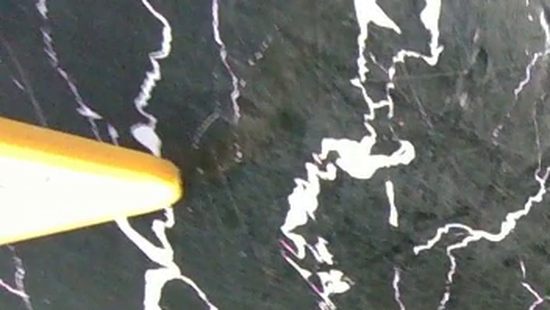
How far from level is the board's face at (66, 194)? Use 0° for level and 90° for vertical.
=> 51°
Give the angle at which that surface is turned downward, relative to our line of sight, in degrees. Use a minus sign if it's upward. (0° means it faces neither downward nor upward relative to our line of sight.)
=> 70
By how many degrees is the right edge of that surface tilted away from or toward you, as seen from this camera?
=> 0°
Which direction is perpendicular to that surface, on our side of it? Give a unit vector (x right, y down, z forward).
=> [0.05, 0.92, -0.39]
